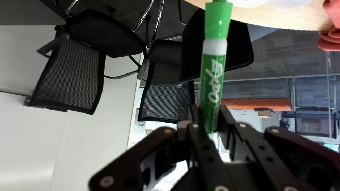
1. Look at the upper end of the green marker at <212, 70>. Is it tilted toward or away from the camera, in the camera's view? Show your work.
Ends: upper <219, 0>; lower <207, 133>
Axis, lower to upper (right, down, forward): (0.00, -0.93, -0.37)
Result: toward the camera
